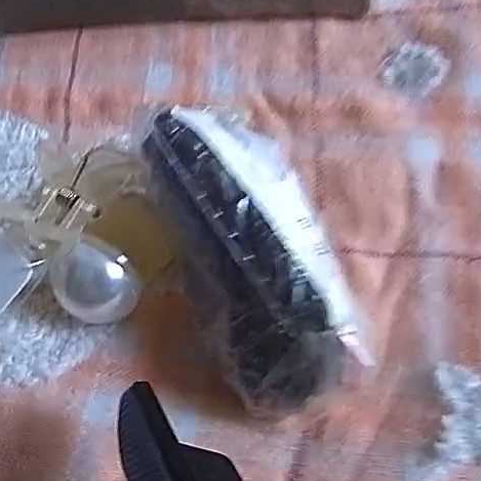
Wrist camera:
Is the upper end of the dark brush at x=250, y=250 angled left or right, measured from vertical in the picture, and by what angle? 24° left
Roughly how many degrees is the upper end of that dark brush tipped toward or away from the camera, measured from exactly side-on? 15° away from the camera
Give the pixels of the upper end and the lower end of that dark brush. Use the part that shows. x=179, y=102 and x=311, y=401
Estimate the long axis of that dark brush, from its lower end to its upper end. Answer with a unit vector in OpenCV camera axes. (-0.40, -0.88, 0.26)
